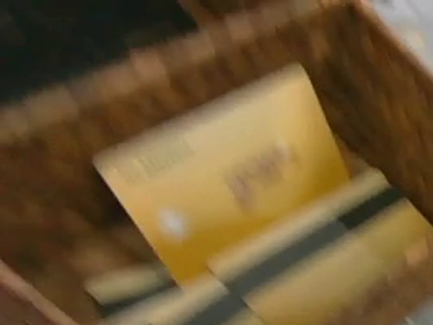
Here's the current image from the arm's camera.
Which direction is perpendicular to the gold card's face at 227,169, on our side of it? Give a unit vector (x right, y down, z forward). (0.55, 0.20, -0.81)
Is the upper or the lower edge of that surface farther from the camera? lower
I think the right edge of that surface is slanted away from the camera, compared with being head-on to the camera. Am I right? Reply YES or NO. YES
